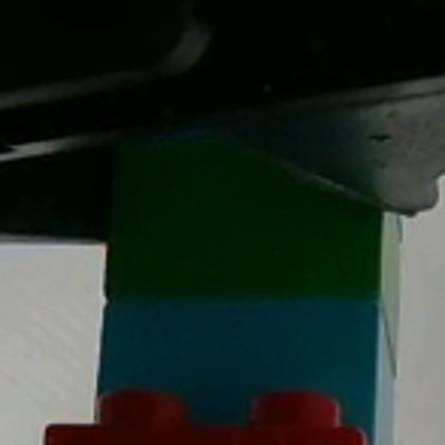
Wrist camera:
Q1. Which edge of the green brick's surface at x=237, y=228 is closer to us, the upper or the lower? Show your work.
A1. Normal (right, down, forward): (-0.20, -0.44, -0.88)
Result: the lower edge

